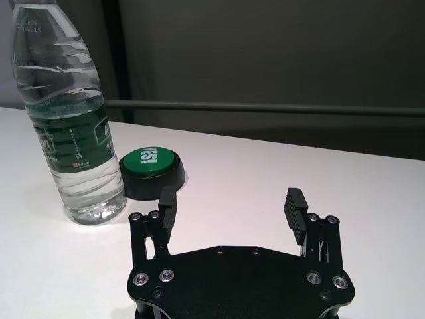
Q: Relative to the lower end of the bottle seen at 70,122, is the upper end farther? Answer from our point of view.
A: no
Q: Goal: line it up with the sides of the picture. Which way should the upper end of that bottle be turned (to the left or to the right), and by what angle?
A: turn it to the right by 17°
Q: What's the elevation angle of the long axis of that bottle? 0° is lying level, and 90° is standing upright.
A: 88°
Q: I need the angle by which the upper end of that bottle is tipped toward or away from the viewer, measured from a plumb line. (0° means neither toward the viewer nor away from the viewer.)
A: away from the viewer by 2°
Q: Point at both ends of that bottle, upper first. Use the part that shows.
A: 33,0 and 100,222
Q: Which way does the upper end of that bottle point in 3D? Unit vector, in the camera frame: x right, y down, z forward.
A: [-0.02, -0.88, -0.48]
